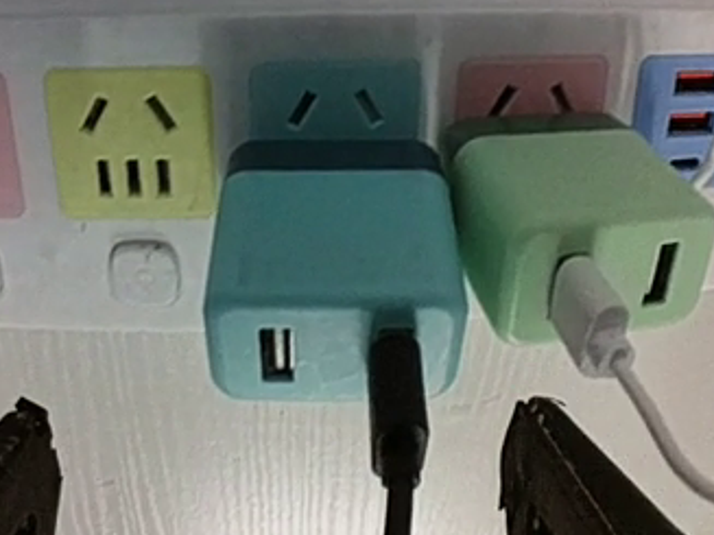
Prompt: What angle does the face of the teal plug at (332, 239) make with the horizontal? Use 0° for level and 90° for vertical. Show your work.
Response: Normal (right, down, forward): (0.02, -0.72, -0.70)
Up: (0.13, 0.54, -0.83)
Result: 79 degrees

